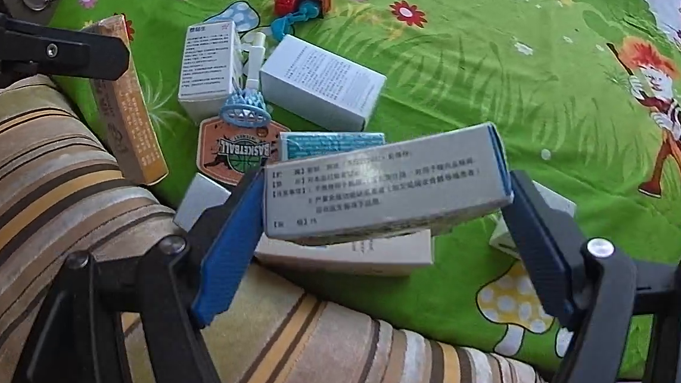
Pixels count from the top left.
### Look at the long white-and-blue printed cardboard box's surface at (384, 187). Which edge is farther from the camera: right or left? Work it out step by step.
Normal (right, down, forward): x=-0.30, y=-0.23, z=-0.93
Result: The left edge

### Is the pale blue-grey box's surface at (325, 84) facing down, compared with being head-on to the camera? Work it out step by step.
Normal (right, down, forward): x=0.10, y=-0.32, z=-0.94
Result: No

